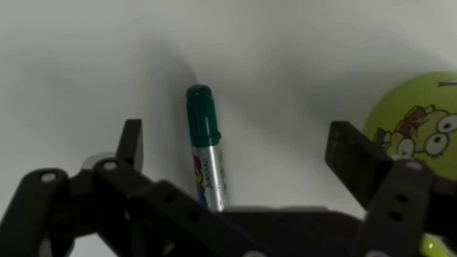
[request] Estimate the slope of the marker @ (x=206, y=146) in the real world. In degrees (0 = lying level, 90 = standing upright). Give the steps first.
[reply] Ends: lower (x=216, y=211); upper (x=196, y=84)
Axis, upper to lower (right, down, forward): x=0.12, y=0.94, z=0.32
Up: x=0.11, y=0.34, z=-0.93
Result: 2°
